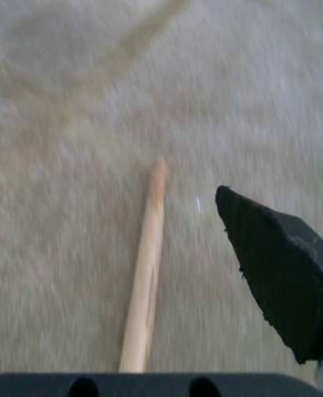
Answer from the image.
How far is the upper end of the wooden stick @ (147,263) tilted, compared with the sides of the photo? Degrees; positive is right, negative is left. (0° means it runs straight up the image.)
7
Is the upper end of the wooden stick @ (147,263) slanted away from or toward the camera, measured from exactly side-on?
Away from the camera
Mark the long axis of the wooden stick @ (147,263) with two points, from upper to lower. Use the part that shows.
(160,157) and (133,377)
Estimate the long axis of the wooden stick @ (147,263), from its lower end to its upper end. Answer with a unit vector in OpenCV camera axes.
[0.09, -0.68, 0.72]
